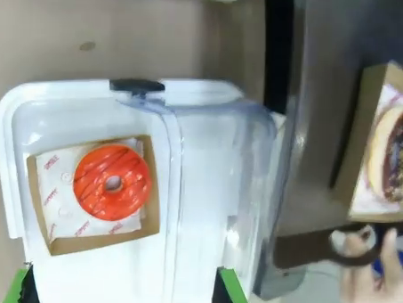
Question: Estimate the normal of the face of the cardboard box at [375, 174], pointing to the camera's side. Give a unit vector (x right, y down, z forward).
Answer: [0.27, 0.28, -0.92]

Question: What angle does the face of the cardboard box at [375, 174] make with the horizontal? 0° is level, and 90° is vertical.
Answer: 10°

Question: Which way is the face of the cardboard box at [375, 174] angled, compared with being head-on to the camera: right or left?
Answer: right

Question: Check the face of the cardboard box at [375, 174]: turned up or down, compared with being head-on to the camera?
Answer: down

